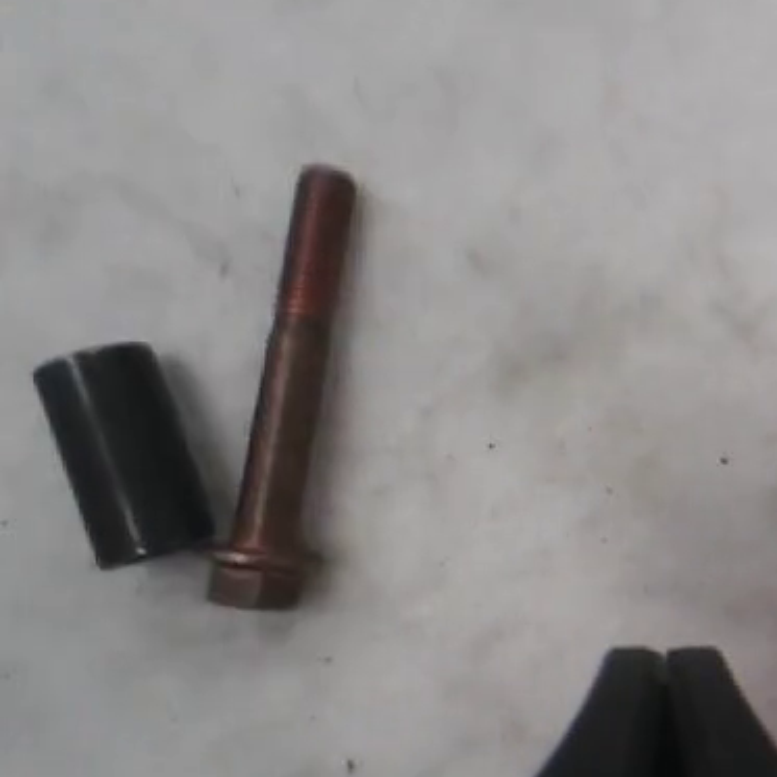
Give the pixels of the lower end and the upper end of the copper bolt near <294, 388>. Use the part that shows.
<253, 609> and <334, 168>

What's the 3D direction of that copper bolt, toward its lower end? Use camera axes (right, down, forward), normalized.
x=-0.16, y=0.97, z=-0.16

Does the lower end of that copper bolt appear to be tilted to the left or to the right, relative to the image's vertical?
left

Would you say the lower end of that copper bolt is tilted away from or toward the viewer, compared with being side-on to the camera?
toward

